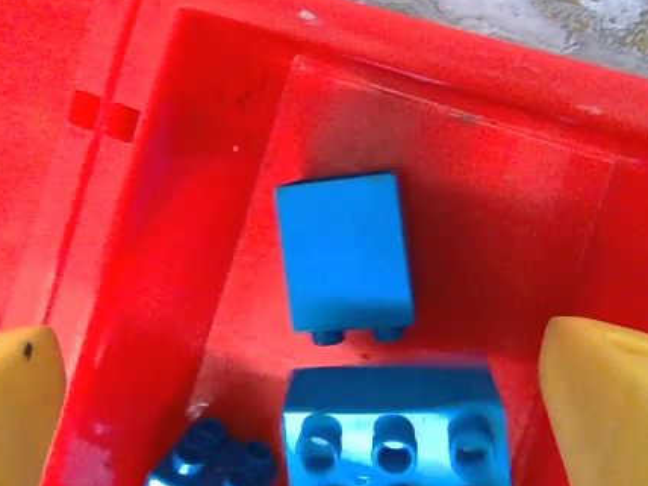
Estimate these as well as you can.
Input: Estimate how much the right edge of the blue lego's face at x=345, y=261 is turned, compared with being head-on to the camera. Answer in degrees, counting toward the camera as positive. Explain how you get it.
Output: Normal (right, down, forward): [-0.19, 0.19, -0.96]
Result: 9
